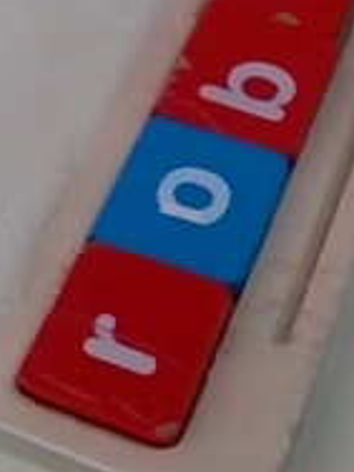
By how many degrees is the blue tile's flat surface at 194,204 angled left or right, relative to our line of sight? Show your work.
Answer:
Normal (right, down, forward): (-0.05, -0.46, -0.88)
Result: 2 degrees left
